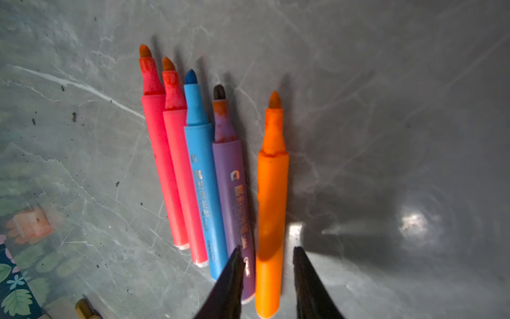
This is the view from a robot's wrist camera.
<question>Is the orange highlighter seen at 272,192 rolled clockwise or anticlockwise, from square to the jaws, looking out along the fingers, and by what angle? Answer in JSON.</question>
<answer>{"direction": "clockwise", "degrees": 2}</answer>
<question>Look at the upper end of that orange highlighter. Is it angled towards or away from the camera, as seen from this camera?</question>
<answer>towards</answer>
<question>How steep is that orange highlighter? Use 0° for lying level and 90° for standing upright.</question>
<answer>3°</answer>
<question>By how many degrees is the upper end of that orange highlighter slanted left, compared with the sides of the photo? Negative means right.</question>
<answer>-2</answer>
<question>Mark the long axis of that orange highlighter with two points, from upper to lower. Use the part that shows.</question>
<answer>276,91 and 268,318</answer>
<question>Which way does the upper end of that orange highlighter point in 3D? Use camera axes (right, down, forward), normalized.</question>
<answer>x=0.01, y=-0.96, z=-0.27</answer>
